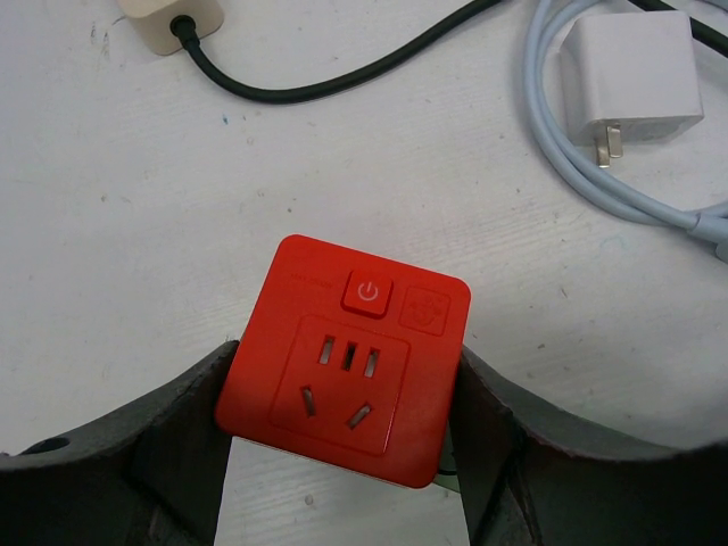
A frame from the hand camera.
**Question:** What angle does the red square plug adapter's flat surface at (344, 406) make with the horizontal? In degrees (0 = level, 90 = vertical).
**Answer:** 11 degrees

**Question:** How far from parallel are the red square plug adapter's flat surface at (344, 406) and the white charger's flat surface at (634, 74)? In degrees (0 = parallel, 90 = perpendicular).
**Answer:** 13 degrees

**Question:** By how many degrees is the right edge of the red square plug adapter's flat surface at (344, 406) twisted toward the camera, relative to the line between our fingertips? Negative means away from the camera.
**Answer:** -1

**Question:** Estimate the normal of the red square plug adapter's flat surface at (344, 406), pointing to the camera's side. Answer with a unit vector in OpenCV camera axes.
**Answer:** [0.02, -0.33, -0.94]

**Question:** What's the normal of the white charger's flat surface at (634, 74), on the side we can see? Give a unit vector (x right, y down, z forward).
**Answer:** [-0.07, -0.14, -0.99]

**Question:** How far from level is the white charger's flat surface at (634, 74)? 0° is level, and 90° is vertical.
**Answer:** 2 degrees

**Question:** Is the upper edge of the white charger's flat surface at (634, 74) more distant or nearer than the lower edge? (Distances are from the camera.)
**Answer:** more distant

